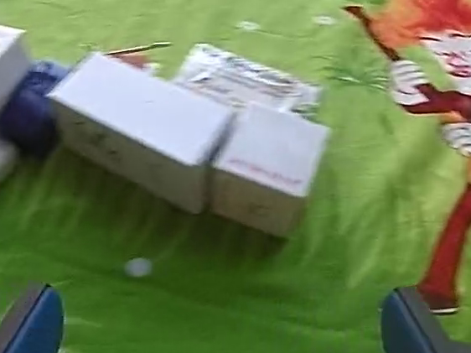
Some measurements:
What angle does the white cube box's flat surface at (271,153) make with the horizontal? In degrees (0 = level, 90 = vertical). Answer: 2°
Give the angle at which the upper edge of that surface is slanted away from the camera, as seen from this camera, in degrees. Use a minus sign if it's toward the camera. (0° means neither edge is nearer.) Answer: 33
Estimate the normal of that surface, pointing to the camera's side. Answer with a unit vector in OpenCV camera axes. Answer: [0.07, -0.51, -0.86]
